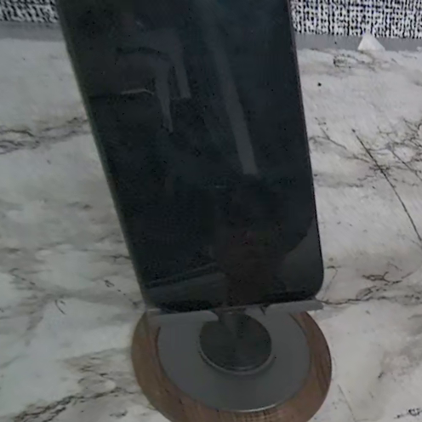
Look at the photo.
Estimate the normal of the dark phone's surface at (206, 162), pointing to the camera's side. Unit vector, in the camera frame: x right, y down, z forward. [0.07, 0.18, -0.98]
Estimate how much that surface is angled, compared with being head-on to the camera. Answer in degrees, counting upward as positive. -8
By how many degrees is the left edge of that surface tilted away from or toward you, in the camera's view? 4 degrees toward me.
